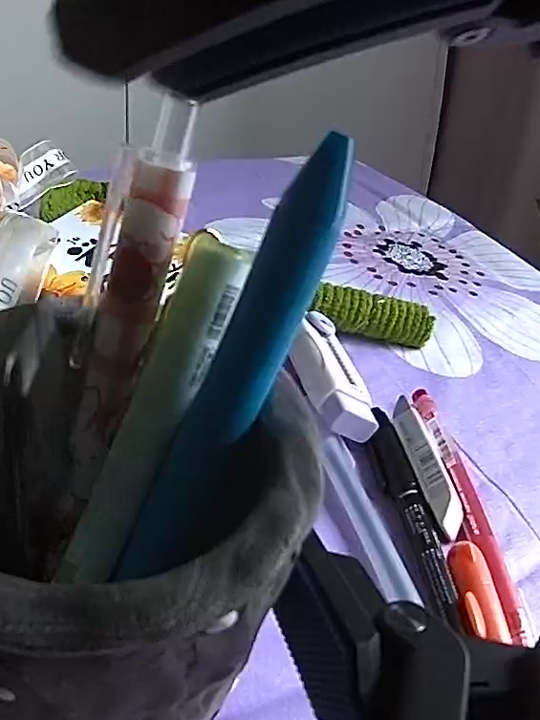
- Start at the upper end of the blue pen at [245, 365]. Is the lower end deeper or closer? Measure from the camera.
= Deeper.
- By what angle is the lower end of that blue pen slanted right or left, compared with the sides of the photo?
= 26 degrees left.
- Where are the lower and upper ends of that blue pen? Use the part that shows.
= [126, 586] and [347, 136]
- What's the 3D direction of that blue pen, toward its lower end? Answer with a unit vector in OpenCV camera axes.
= x=-0.43, y=0.84, z=0.34
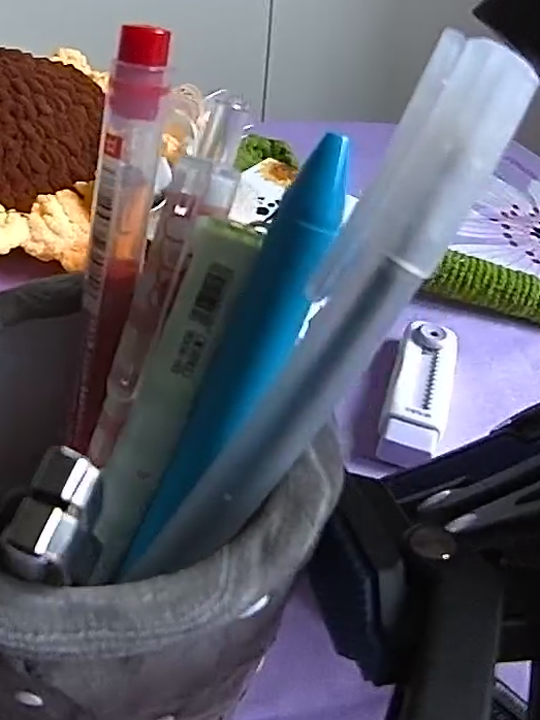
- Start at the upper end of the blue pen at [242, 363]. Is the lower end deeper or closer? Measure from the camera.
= Deeper.
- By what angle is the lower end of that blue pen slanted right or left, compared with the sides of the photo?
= 27 degrees left.
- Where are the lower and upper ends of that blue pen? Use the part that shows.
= [120, 579] and [347, 137]
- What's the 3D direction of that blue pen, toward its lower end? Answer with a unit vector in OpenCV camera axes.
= x=-0.43, y=0.83, z=0.35
